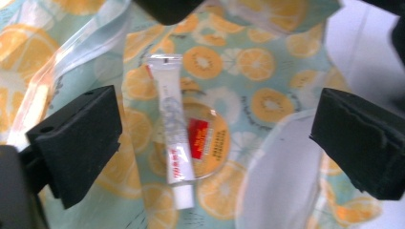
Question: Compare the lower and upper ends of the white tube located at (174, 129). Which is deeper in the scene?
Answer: The upper end.

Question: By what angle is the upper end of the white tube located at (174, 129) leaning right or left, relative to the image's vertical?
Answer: 7° left.

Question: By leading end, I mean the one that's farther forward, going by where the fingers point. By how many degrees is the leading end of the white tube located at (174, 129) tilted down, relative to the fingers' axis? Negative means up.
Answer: -46

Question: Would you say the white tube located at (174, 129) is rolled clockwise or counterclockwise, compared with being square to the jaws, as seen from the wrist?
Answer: Counterclockwise.

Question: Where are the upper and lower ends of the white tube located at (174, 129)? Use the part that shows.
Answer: (165, 52) and (184, 208)

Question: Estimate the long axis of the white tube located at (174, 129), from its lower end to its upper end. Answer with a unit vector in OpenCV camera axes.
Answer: x=-0.17, y=-0.88, z=0.43

